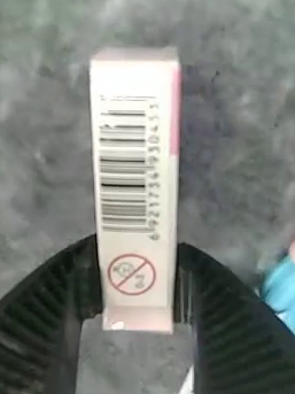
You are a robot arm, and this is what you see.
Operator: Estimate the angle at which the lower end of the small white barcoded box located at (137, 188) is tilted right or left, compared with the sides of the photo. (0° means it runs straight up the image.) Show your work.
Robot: Ends: lower (135, 333); upper (139, 47)
Result: 1° left
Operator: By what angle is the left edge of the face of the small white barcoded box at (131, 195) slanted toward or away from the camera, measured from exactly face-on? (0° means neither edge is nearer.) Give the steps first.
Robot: Normal (right, down, forward): x=-0.04, y=0.48, z=-0.88
Result: 5° away
